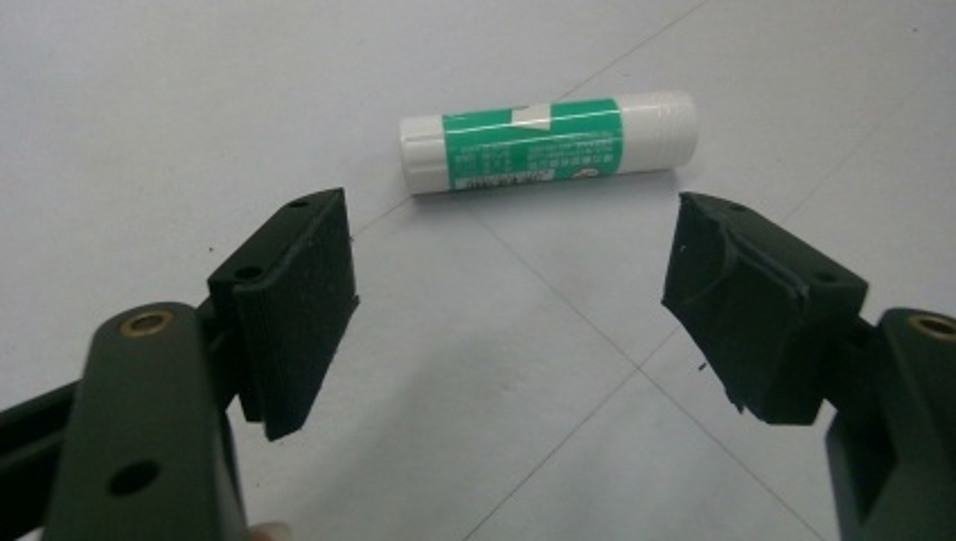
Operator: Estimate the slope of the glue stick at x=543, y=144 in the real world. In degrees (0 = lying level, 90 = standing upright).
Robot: 1°
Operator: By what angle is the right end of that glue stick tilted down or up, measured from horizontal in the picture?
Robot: up by 6°
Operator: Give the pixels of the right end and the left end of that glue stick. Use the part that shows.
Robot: x=695, y=130 and x=402, y=159
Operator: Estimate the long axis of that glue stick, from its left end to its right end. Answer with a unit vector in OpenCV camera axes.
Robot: [0.99, -0.11, 0.05]
